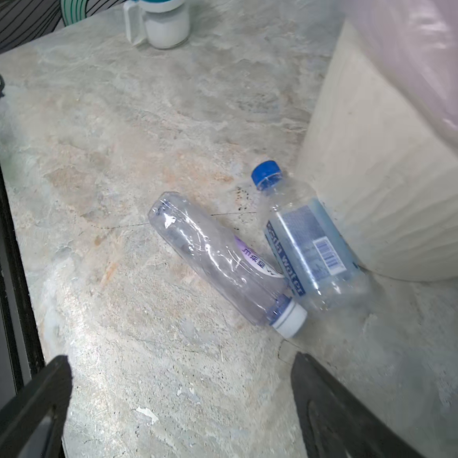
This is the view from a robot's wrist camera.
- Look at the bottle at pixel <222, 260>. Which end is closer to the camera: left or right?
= right
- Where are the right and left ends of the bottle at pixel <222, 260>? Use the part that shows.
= <298, 330> and <157, 199>
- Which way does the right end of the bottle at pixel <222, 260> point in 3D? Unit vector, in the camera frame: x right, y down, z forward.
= (0.75, 0.62, -0.22)
